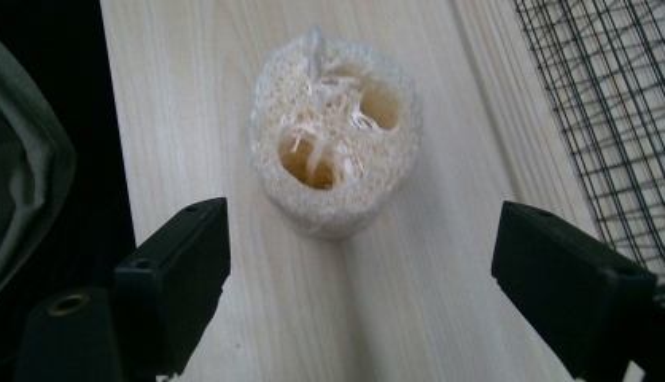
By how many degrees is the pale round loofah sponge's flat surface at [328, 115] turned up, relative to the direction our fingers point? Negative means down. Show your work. Normal (right, down, forward): (0.09, -0.02, -1.00)
Fingers: (-0.02, -0.31, 0.95)
Result: 19
